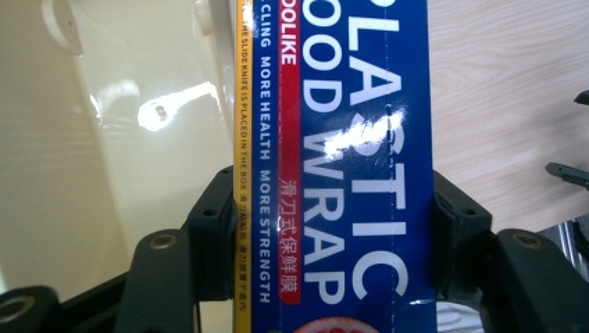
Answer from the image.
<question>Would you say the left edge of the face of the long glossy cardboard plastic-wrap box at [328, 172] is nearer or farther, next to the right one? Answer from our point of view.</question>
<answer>nearer</answer>
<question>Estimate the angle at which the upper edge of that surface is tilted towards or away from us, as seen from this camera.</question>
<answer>away by 4°</answer>
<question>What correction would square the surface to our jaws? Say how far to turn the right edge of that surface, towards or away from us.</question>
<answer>turn it towards us by 4°</answer>
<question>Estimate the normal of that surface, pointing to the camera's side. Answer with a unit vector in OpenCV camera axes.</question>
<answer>[0.08, -0.09, -0.99]</answer>
